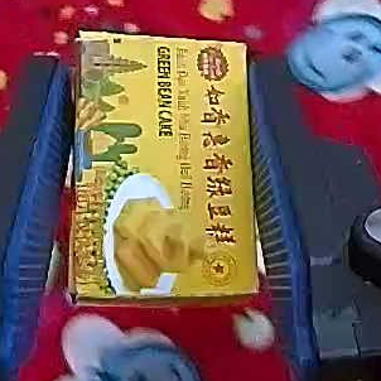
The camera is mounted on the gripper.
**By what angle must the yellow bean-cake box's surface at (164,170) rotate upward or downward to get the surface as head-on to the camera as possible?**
turn it 12 degrees down

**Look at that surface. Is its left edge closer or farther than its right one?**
closer

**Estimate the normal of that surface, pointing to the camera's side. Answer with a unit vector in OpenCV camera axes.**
[0.26, -0.17, -0.95]

